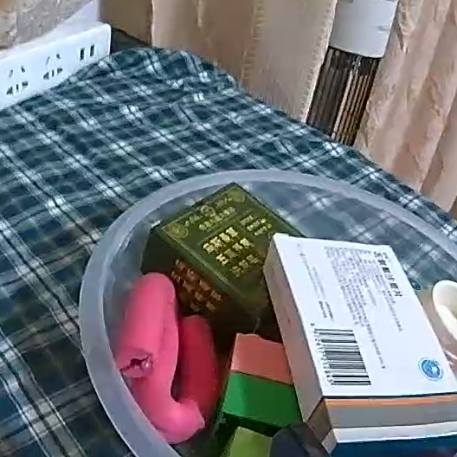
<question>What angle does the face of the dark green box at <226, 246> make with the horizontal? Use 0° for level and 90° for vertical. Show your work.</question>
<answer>Normal (right, down, forward): [0.27, -0.73, -0.62]
Up: [0.20, -0.78, -0.60]
Result: 5 degrees</answer>
